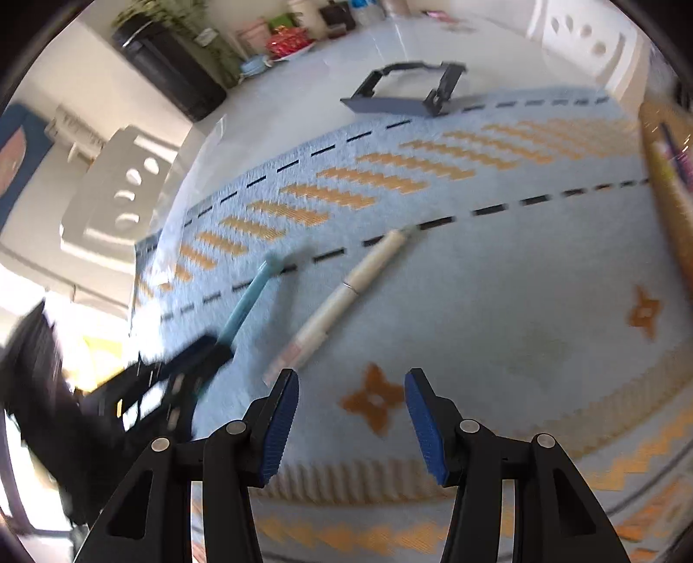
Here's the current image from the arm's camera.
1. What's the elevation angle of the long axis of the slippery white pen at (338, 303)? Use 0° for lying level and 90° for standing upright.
3 degrees
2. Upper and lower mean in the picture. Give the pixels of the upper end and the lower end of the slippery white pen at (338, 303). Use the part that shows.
(409, 222) and (267, 385)
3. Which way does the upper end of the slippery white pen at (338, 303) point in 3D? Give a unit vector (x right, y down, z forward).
[0.66, -0.75, -0.01]
